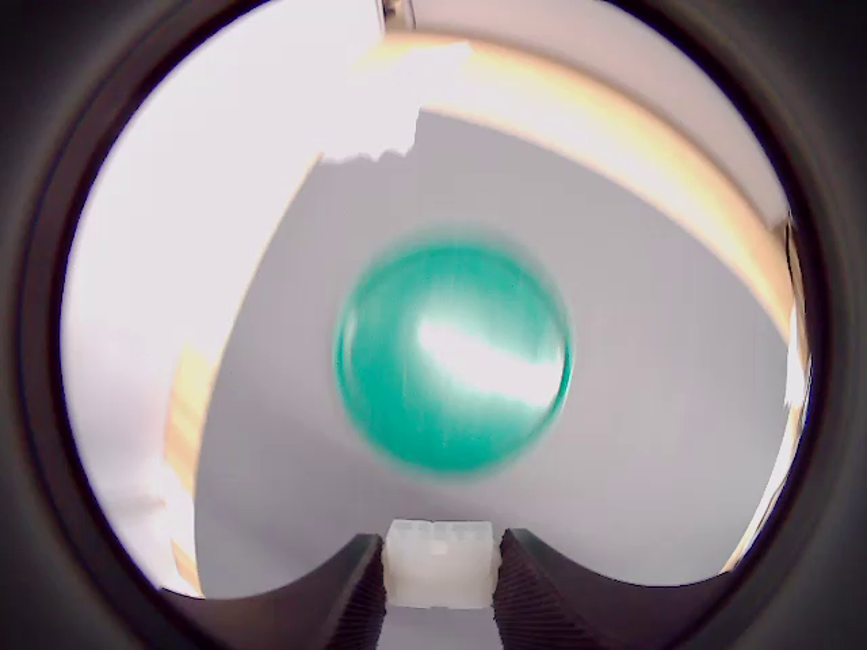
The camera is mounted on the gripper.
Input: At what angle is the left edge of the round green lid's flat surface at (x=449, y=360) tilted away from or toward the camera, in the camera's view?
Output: away from the camera by 2°
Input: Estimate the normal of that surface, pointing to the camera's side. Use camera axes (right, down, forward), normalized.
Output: (-0.07, -0.16, -0.99)
